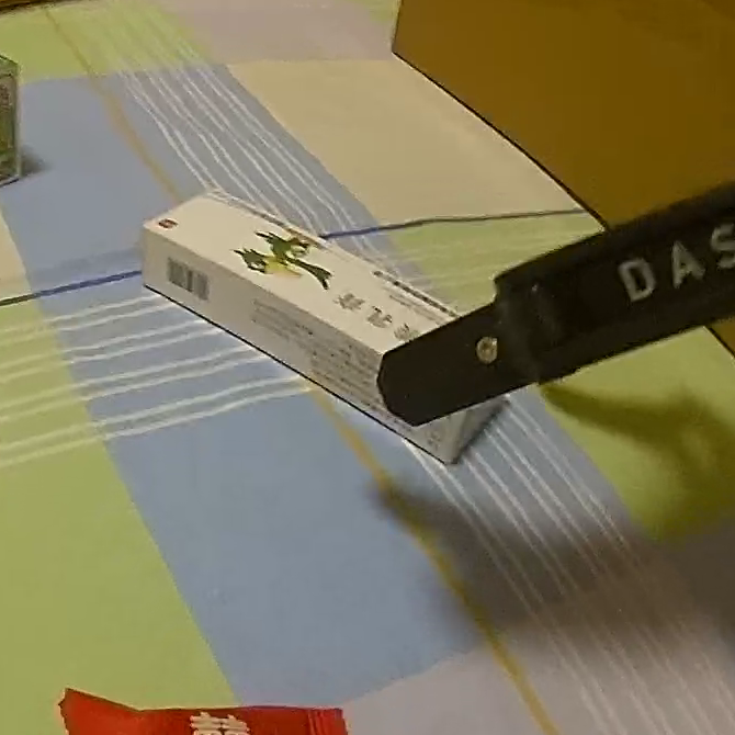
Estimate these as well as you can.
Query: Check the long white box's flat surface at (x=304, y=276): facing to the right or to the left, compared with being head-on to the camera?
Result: To the right.
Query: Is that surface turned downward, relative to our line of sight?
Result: No.
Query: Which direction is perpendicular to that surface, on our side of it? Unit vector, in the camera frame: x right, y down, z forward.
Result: (0.22, -0.73, -0.64)
